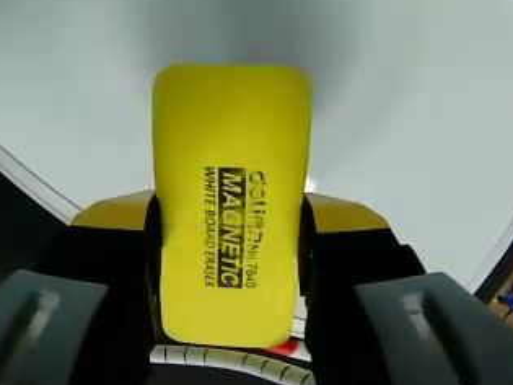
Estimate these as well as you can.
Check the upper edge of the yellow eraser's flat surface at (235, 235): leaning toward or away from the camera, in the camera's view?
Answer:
toward
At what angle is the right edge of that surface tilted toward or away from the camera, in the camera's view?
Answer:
1° away
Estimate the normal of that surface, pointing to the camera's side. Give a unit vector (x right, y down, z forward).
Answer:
[0.07, 0.35, -0.93]
